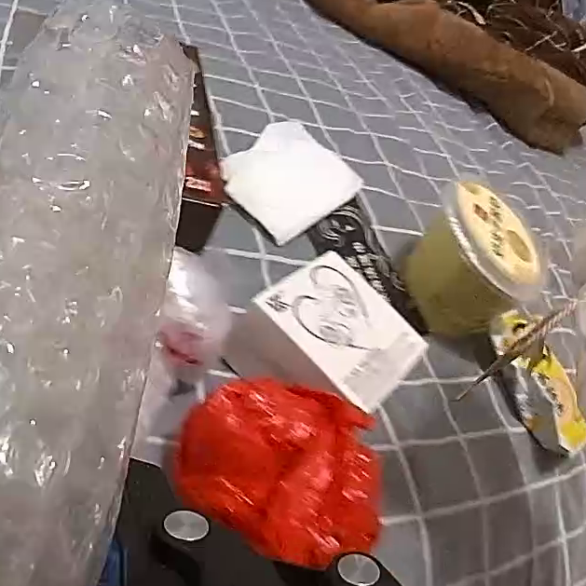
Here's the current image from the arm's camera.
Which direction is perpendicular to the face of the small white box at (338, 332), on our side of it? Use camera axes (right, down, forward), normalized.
[0.43, -0.67, -0.60]
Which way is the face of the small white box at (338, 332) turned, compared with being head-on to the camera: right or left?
Right
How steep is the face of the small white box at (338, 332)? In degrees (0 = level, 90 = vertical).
5 deg
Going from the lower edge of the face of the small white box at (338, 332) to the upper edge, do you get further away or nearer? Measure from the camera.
Further away
